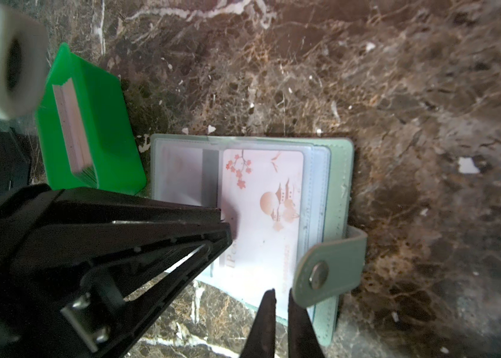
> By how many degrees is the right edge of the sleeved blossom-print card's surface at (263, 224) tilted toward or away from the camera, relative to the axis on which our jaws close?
25° toward.
